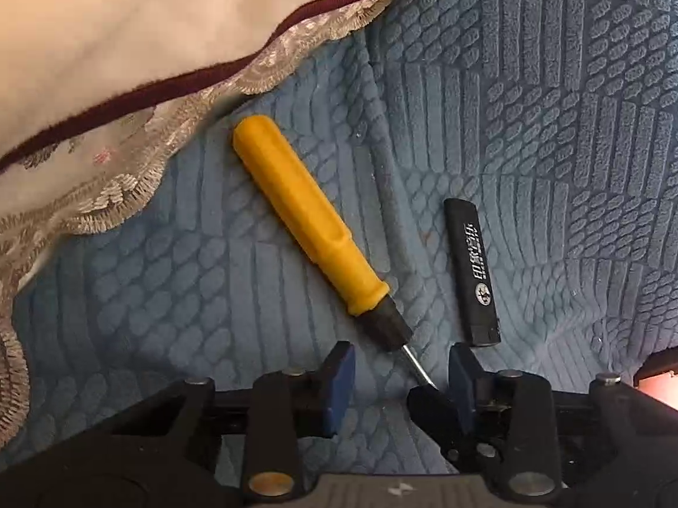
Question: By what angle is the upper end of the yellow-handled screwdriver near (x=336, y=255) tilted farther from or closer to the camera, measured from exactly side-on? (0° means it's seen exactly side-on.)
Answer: closer by 8 deg

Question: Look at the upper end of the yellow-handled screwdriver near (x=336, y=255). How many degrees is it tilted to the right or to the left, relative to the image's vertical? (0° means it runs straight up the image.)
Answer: left by 36 deg

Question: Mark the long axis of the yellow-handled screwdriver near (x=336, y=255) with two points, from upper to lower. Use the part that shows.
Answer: (x=242, y=120) and (x=434, y=387)

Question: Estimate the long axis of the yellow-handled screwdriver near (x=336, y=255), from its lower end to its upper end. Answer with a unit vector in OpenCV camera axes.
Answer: x=-0.58, y=-0.81, z=-0.12

